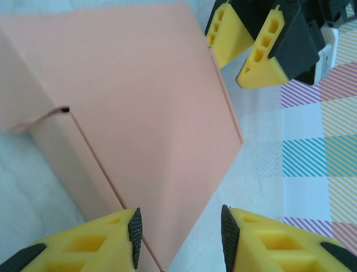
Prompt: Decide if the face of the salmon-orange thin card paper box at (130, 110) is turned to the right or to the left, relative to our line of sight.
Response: right

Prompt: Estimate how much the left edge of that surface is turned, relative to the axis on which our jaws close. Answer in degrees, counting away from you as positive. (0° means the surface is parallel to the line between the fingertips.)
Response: -49

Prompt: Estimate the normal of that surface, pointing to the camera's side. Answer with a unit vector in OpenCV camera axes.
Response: x=0.75, y=-0.15, z=-0.64

